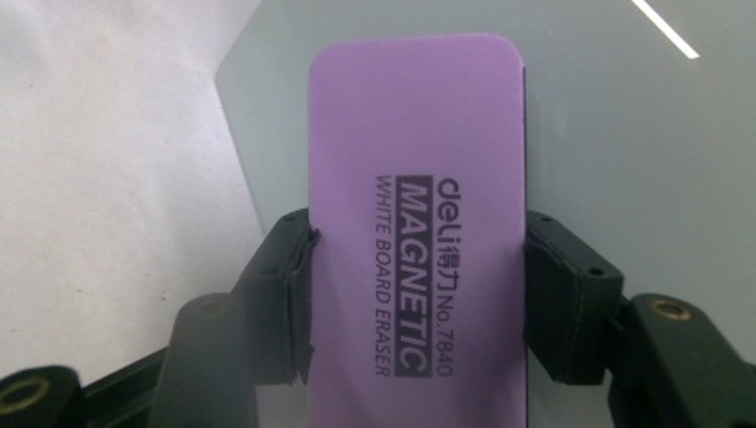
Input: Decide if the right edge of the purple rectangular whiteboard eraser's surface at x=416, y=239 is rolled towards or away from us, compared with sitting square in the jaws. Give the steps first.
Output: Normal (right, down, forward): [-0.15, -0.03, -0.99]
Line between the fingertips: [1.00, 0.01, 0.01]
Result: towards
